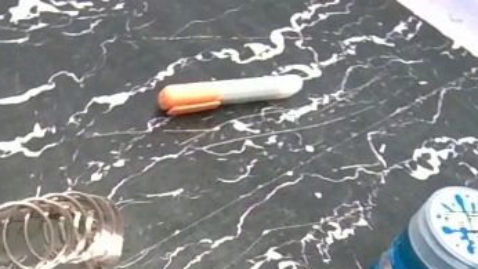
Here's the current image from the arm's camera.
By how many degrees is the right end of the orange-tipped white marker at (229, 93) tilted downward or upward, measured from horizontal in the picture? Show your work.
Ends: right (301, 83); left (159, 102)
Result: up by 7°

